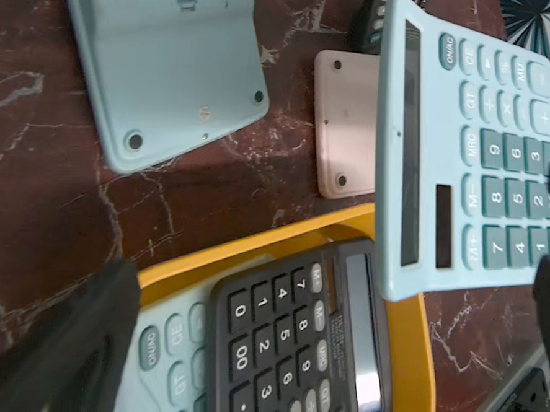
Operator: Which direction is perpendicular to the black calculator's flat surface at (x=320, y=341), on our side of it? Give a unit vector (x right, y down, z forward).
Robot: x=0.71, y=-0.02, z=-0.70
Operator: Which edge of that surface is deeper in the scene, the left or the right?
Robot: right
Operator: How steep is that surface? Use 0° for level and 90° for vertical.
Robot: 8°
